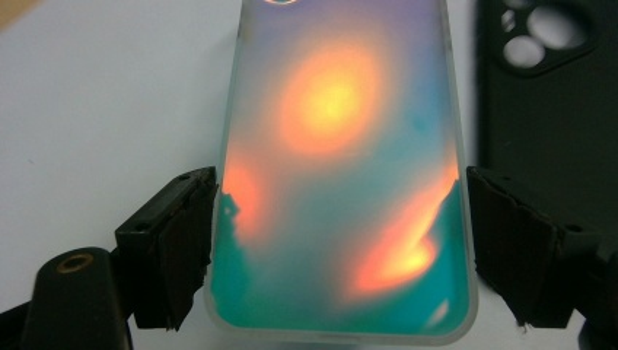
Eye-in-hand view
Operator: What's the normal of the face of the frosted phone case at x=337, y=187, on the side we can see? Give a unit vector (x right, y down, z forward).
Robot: [-0.08, -0.26, -0.96]
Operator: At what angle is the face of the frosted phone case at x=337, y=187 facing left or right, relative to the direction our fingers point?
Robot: Left by 6 degrees.
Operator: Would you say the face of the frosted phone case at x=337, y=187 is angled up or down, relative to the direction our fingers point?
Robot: Up.
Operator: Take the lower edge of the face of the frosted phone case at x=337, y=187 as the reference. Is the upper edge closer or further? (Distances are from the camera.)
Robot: Further.
